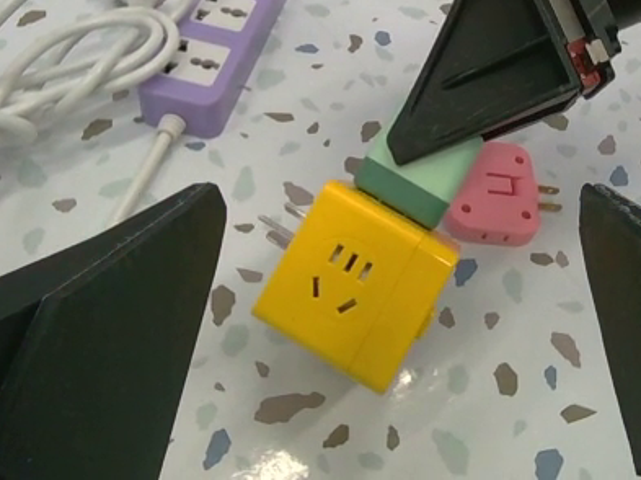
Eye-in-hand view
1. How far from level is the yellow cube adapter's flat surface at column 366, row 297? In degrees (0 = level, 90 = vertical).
34 degrees.
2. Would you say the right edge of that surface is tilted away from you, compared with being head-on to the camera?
No.
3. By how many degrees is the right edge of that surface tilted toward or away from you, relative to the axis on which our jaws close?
5 degrees toward.
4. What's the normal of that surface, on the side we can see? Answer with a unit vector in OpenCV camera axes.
(-0.23, 0.01, -0.97)
